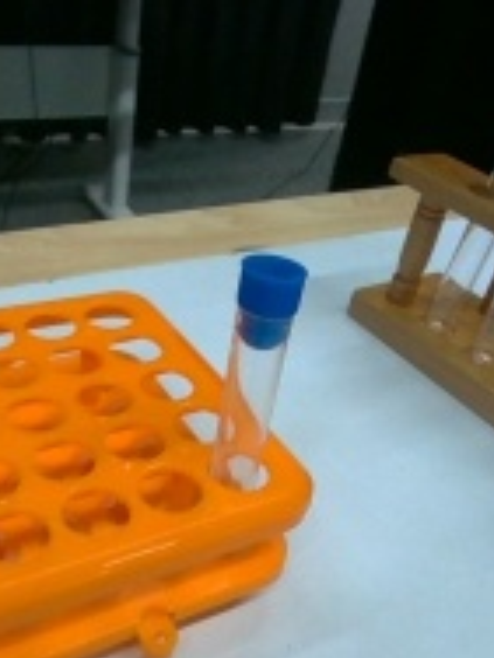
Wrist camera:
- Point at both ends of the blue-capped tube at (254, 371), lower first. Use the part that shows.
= (231, 485) and (277, 255)
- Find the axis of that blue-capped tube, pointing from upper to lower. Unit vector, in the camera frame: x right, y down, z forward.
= (-0.16, 0.85, 0.51)
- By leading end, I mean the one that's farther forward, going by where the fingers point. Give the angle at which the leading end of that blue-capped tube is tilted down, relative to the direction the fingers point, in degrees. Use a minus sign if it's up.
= 69
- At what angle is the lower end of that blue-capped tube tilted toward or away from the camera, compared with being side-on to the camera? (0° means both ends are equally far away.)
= 35 degrees away
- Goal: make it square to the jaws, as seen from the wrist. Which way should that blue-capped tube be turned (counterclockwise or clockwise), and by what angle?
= Turn it 8 degrees counterclockwise
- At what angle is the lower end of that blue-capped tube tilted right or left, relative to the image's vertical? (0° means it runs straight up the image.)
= 11 degrees left
